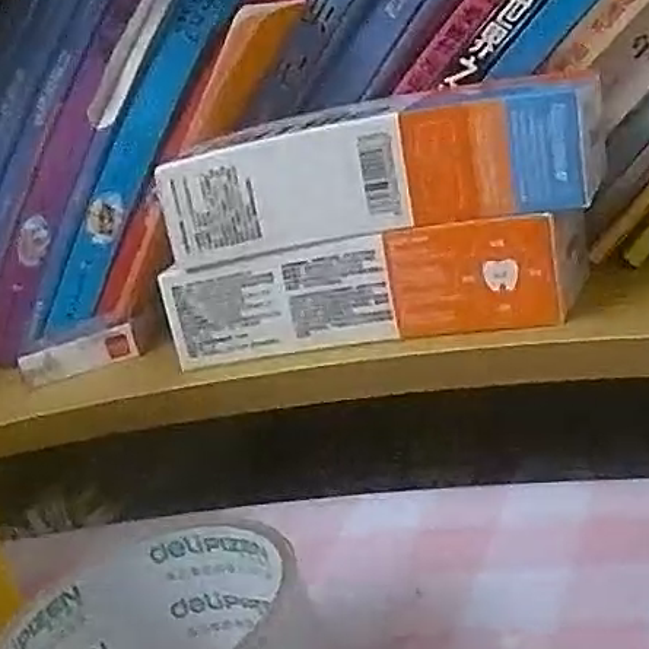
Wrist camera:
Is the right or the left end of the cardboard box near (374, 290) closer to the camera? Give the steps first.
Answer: Ends: right (587, 271); left (164, 324)
Axis, left to right (right, down, forward): (0.91, -0.09, -0.40)
Result: right
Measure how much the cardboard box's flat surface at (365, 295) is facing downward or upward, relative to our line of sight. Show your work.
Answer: Normal (right, down, forward): (-0.35, 0.34, -0.87)
Result: 19 deg down
